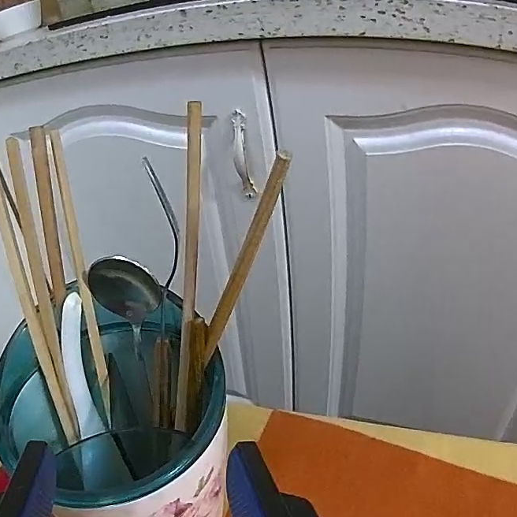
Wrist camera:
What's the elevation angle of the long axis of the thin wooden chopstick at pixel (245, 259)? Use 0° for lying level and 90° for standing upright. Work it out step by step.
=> Ends: upper (286, 152); lower (200, 365)
Axis, lower to upper (right, down, forward): [0.31, -0.71, -0.64]
Up: [-0.10, -0.83, -0.56]
Result: 65°
